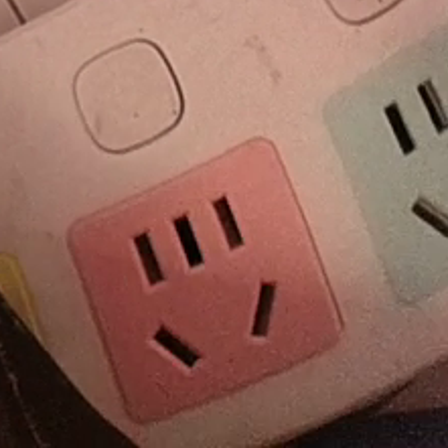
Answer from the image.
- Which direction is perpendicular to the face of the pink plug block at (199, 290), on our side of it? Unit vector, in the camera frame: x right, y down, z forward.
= x=0.04, y=0.05, z=-1.00
